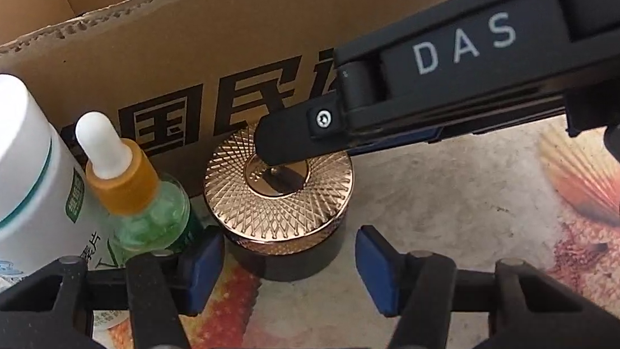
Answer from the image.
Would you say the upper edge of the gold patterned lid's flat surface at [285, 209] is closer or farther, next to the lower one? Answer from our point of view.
Farther.
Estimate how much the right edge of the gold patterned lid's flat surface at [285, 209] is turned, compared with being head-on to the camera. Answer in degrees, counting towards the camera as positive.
4
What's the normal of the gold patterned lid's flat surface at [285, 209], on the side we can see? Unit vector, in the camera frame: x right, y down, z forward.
x=-0.02, y=-0.54, z=-0.84
